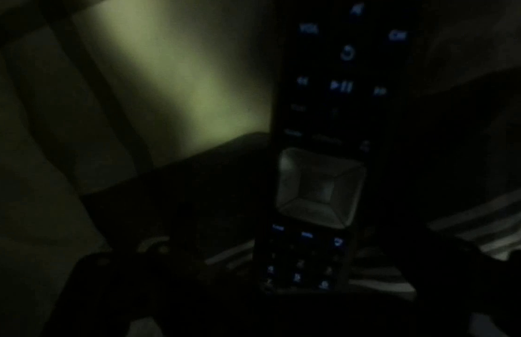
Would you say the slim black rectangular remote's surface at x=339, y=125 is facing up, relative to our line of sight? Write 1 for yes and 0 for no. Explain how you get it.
Normal (right, down, forward): [-0.28, 0.42, -0.86]
Result: 0
